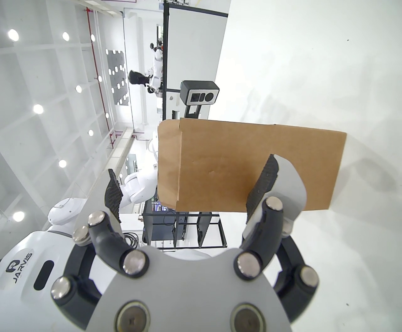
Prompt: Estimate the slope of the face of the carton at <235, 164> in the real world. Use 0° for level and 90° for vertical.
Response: 90°.

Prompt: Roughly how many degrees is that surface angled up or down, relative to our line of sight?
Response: 12° down.

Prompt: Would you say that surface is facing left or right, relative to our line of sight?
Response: Right.

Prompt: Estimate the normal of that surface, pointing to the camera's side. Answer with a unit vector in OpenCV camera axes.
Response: x=0.19, y=0.20, z=-0.96

